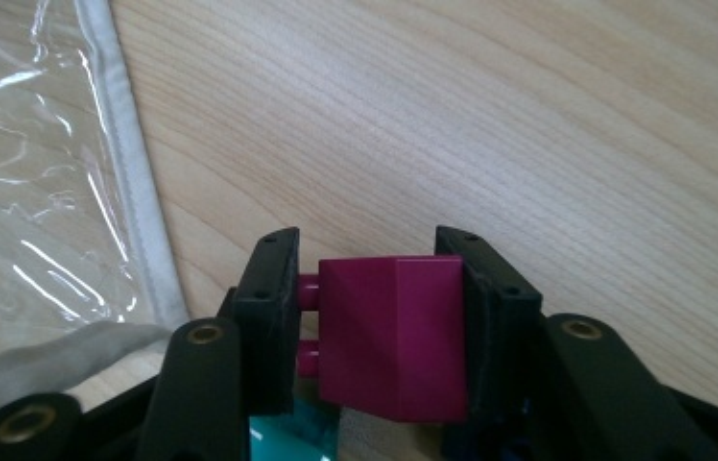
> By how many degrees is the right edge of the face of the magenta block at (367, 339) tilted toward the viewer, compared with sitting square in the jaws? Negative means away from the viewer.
28
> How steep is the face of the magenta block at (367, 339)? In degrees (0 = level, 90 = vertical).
27°.
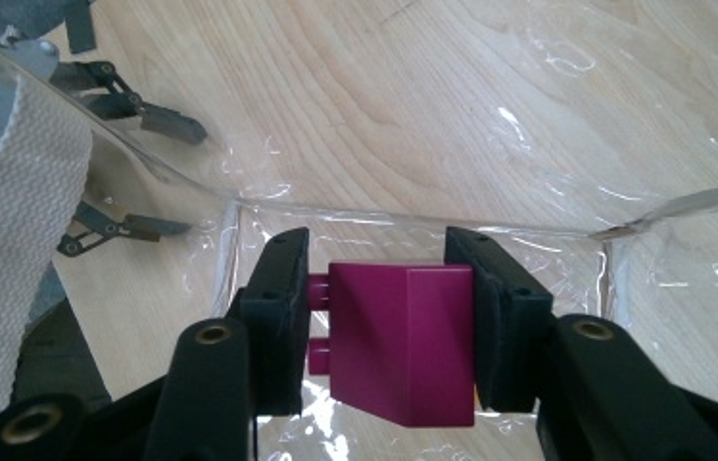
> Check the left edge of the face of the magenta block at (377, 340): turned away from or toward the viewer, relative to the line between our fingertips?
Away from the viewer.
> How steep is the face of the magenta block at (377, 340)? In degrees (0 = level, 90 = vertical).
28°.
